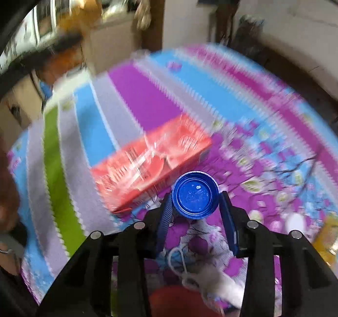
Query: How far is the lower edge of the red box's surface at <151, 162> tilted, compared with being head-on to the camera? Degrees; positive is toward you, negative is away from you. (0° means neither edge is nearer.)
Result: 27
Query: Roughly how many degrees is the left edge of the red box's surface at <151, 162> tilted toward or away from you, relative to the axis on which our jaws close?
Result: 8 degrees toward me.
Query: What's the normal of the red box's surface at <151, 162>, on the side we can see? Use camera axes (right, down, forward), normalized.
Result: x=-0.03, y=-0.48, z=-0.88
